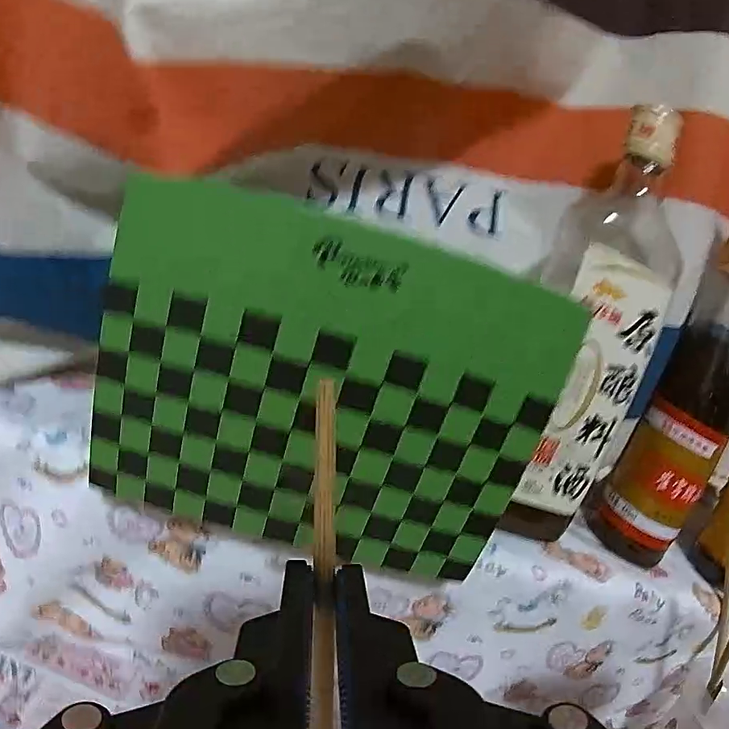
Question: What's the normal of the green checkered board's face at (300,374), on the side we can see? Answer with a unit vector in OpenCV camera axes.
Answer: x=0.04, y=0.29, z=-0.96

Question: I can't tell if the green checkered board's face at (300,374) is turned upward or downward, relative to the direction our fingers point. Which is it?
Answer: Down

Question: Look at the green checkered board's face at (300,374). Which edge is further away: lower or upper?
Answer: Lower

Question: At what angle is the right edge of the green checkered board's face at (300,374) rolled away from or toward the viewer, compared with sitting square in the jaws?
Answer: Toward by 4 deg

